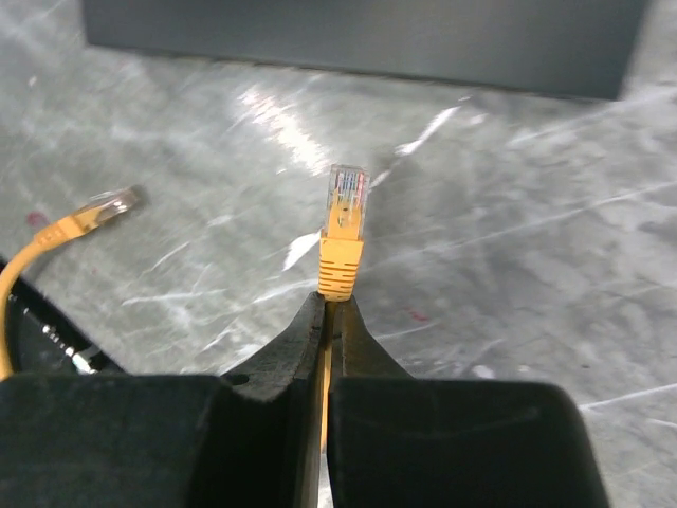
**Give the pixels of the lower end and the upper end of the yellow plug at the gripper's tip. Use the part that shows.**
[334, 301] and [351, 167]

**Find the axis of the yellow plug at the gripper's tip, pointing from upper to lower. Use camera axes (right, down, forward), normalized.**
(-0.11, 0.92, 0.38)

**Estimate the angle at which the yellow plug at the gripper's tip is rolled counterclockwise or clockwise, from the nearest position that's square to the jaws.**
Clockwise by 8°.

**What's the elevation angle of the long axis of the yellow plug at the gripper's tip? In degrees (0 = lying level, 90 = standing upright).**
2°.

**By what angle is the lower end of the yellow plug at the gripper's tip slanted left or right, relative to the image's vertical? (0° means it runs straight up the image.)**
Left by 7°.

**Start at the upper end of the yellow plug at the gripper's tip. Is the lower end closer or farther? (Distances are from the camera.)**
Farther.

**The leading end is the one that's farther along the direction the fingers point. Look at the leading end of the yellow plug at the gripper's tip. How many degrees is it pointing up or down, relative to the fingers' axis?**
Up by 62°.

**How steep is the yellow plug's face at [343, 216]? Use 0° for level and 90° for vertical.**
10°.

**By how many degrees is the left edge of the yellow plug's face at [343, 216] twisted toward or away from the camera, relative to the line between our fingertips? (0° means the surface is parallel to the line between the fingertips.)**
0°.

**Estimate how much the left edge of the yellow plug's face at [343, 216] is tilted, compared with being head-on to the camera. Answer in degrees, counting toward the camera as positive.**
-1

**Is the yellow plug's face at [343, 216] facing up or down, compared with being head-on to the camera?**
Down.

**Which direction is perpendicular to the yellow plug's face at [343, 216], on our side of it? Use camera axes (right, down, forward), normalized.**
(-0.03, 0.33, -0.94)

